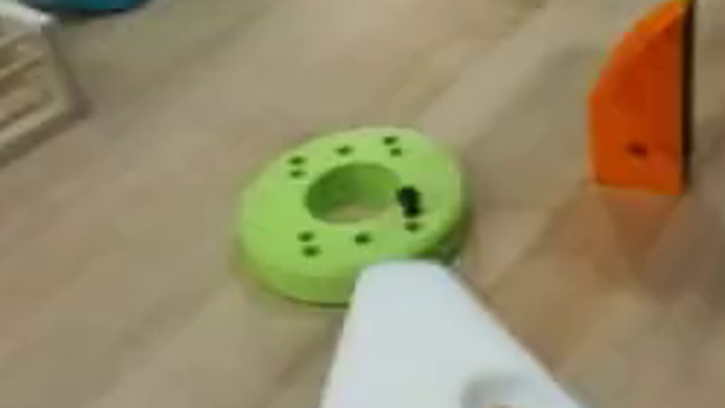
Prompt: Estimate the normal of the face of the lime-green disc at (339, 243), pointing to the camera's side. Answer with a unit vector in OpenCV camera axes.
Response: (-0.19, -0.74, -0.64)

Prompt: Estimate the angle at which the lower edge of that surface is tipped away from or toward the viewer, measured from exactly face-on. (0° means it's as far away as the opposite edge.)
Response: 47 degrees toward

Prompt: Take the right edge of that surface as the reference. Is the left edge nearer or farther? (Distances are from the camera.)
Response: farther

